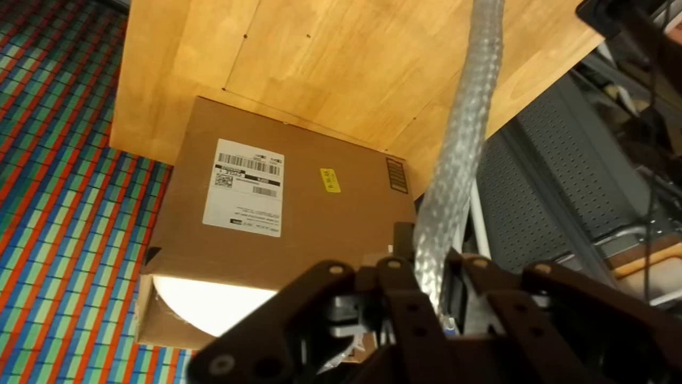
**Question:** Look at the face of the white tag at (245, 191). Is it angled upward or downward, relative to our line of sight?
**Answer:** Up

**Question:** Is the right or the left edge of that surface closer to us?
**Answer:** Left

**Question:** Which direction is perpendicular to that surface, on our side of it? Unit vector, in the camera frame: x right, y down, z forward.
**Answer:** [0.41, -0.59, -0.69]

